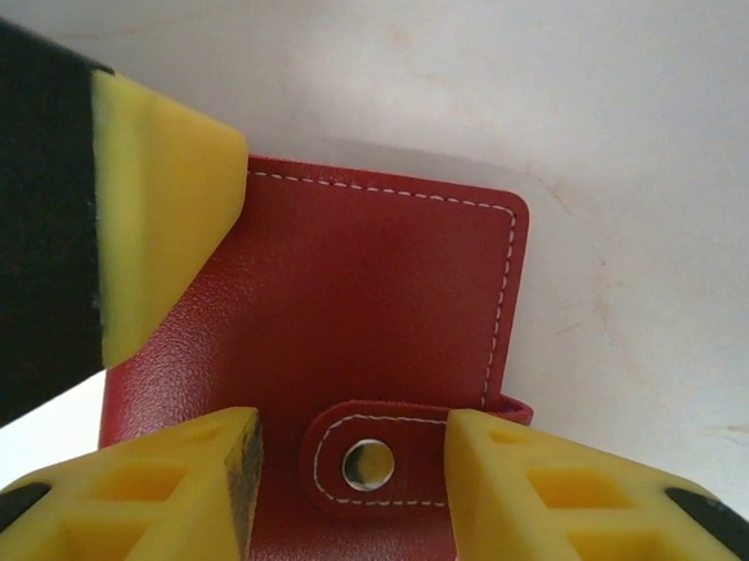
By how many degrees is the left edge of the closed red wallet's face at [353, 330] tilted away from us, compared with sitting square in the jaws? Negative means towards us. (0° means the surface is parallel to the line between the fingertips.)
-3
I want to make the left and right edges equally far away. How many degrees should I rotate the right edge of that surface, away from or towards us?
turn it 3 degrees towards us
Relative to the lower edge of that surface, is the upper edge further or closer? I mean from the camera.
closer
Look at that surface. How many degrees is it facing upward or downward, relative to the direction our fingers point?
24 degrees up
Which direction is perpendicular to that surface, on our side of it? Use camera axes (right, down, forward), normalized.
(0.10, 0.10, -0.99)
